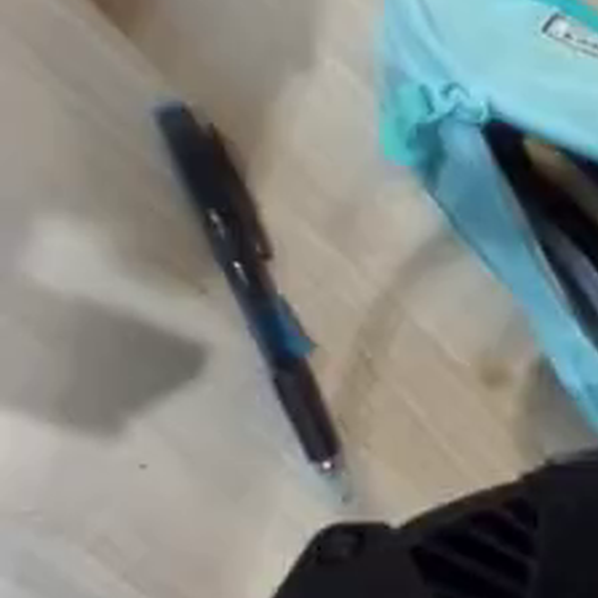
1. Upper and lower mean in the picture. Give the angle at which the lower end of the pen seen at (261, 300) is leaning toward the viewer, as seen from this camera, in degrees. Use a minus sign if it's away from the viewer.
-1
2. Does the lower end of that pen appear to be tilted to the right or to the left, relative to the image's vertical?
To the right
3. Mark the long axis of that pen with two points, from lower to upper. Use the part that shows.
(334, 480) and (180, 102)
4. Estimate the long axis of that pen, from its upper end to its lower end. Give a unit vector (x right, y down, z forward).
[0.31, 0.95, 0.02]
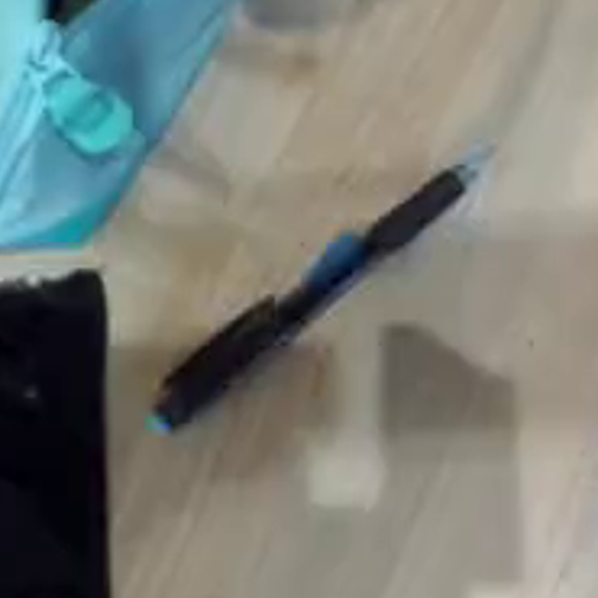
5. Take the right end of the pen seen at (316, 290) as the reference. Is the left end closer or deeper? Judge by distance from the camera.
Closer
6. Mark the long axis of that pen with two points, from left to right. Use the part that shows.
(148, 420) and (491, 155)
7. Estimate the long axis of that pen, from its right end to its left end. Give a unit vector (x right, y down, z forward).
[-0.77, 0.60, -0.22]
